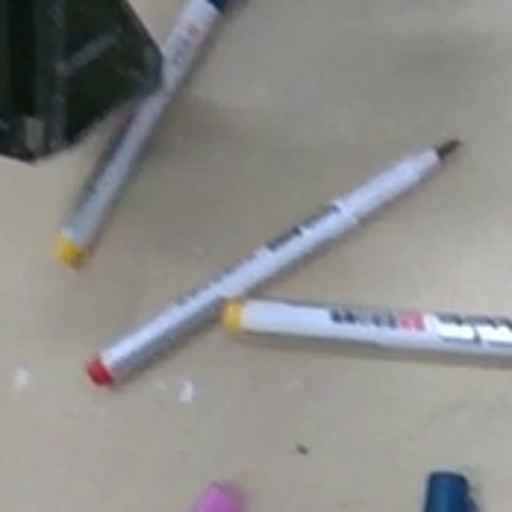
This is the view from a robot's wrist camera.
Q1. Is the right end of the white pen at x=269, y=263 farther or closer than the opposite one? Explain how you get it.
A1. Ends: right x=457, y=141; left x=91, y=379
Axis, left to right (right, down, forward): [0.82, -0.53, -0.23]
Result: Closer.

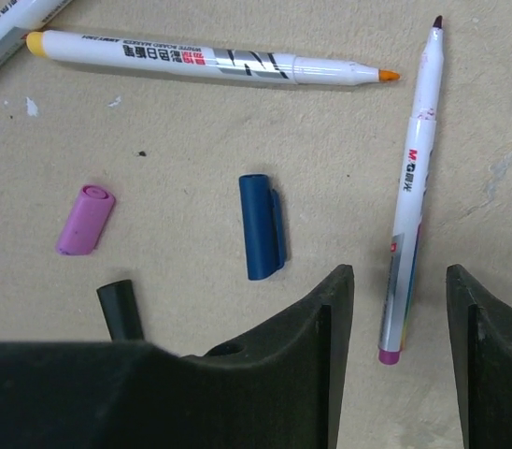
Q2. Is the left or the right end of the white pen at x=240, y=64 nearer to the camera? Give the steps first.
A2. Ends: left x=27, y=45; right x=398, y=78
Axis, right to left (right, down, forward): [-0.92, -0.11, 0.38]
Result: Right.

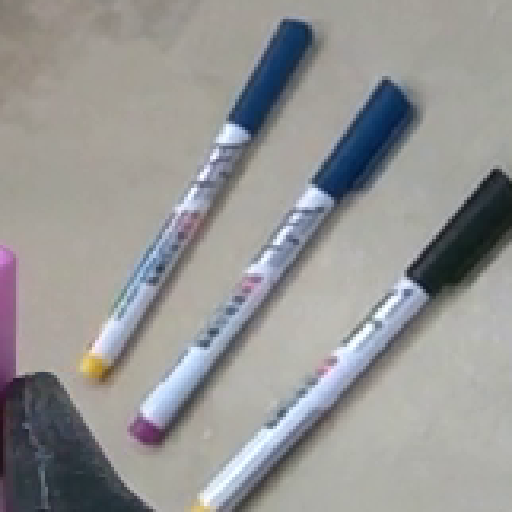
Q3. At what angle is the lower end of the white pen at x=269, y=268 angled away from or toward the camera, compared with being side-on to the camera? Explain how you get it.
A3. Ends: lower x=137, y=439; upper x=404, y=91
Axis, upper to lower (right, down, forward): [-0.60, 0.80, -0.03]
Result: Toward by 2°.

